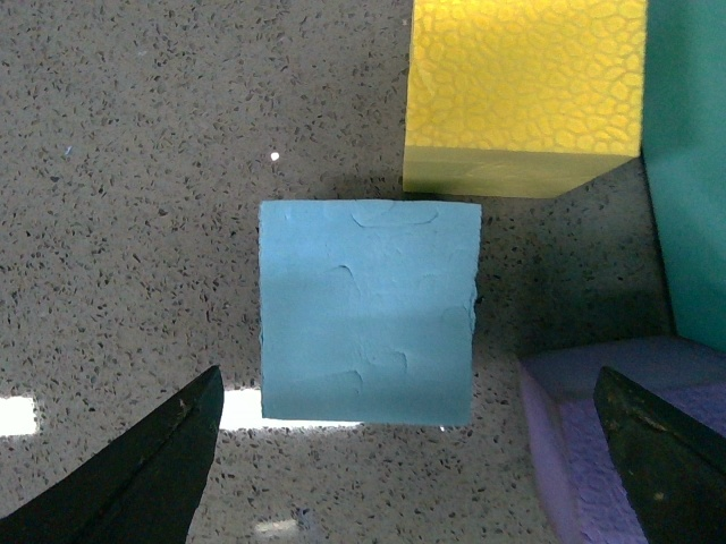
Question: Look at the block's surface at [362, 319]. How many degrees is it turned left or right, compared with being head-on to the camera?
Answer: Left by 5 deg

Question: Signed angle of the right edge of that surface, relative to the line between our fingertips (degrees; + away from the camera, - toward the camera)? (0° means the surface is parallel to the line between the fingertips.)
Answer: -5

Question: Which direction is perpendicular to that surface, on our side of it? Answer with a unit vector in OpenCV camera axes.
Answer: [-0.08, 0.01, -1.00]

